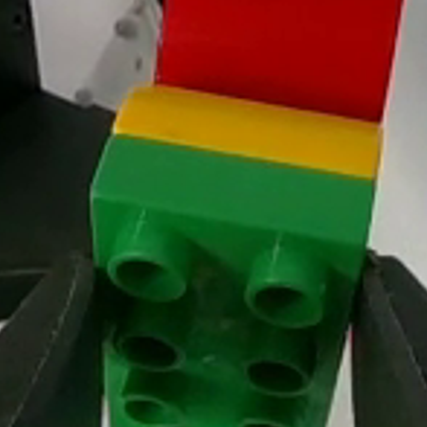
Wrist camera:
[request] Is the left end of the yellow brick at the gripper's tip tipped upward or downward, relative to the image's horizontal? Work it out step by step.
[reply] Ends: left (118, 105); right (381, 153)
Result: Upward
